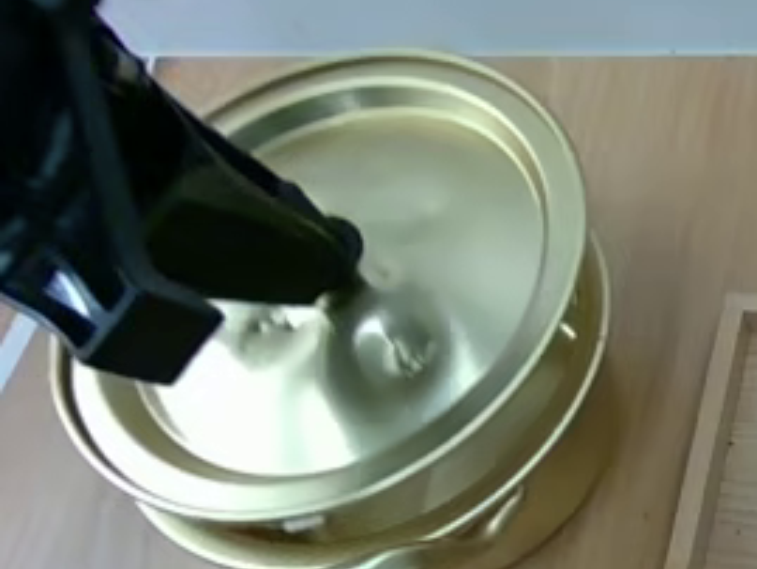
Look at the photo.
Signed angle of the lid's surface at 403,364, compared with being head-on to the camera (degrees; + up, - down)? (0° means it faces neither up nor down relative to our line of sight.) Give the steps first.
Normal (right, down, forward): [-0.44, -0.54, -0.72]
Result: 33
